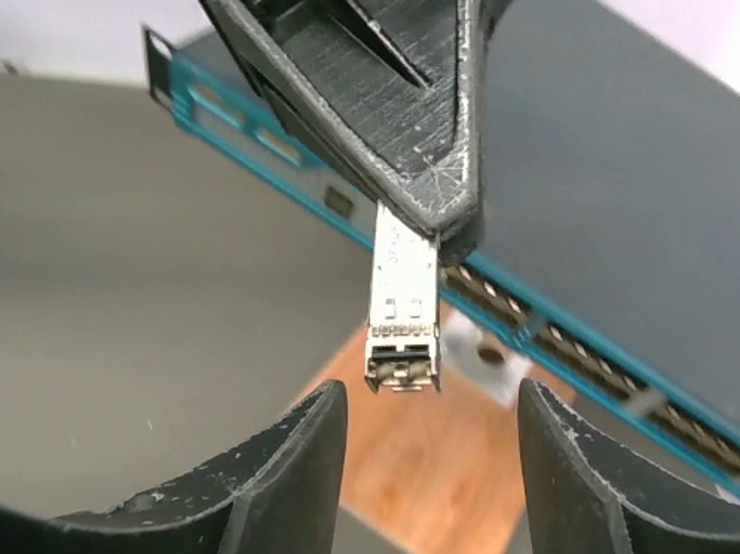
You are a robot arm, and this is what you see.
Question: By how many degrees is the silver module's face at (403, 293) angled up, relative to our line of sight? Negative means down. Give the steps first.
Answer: Normal (right, down, forward): [-0.20, -0.53, -0.82]
Result: 31

